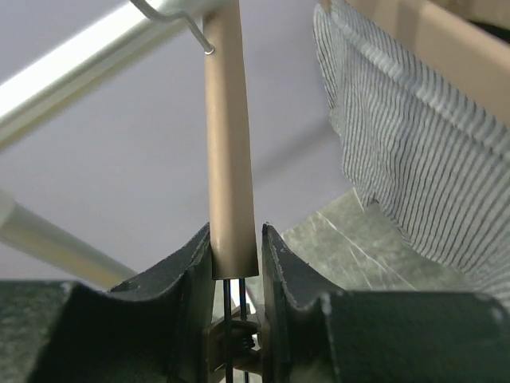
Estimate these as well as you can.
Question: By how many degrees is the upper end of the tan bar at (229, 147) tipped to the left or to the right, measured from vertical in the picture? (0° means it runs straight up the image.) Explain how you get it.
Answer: Ends: upper (222, 0); lower (235, 278)
Result: left by 3°

